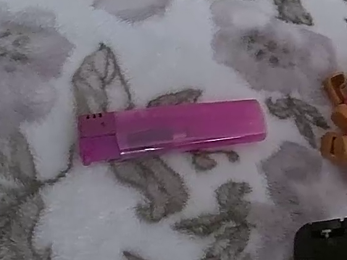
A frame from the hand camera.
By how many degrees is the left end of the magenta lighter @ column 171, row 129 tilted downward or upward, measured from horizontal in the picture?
Downward by 6 degrees.

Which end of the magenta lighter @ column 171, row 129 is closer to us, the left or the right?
The left end.

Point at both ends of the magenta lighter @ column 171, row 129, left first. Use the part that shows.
column 77, row 140 and column 265, row 121

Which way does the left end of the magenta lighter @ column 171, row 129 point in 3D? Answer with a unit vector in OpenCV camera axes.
(-0.95, 0.10, -0.30)

